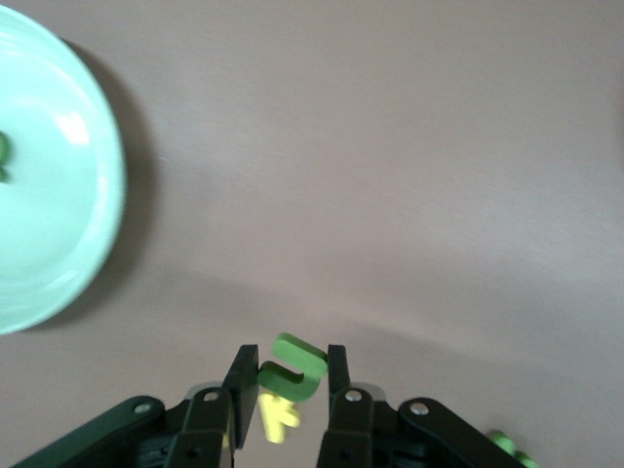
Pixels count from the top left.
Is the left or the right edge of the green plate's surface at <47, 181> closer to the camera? the right edge
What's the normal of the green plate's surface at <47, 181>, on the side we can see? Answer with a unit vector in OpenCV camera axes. [-0.09, 0.06, -0.99]
